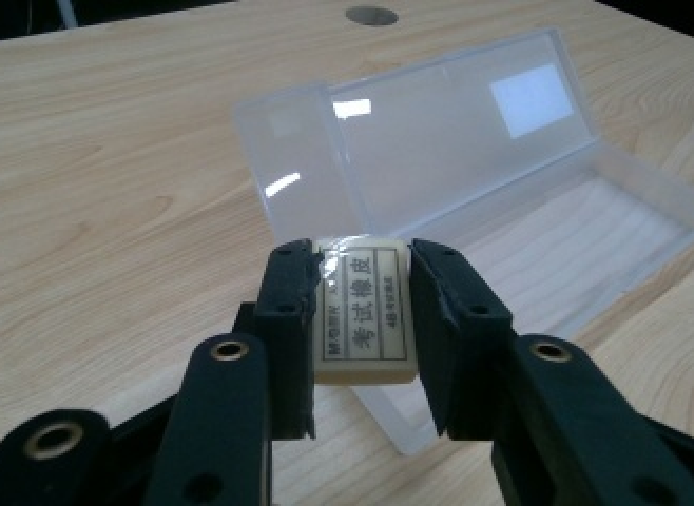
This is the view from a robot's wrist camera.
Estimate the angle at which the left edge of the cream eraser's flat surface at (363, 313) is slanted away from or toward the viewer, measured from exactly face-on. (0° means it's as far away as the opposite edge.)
5° toward
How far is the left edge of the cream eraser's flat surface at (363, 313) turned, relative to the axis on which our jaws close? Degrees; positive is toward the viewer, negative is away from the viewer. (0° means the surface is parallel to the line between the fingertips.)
0
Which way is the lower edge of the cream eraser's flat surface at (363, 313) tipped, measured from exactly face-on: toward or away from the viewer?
toward
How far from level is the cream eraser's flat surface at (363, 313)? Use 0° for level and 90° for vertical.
9°
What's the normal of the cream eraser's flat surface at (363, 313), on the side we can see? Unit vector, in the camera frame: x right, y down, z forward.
(0.05, -0.57, -0.82)
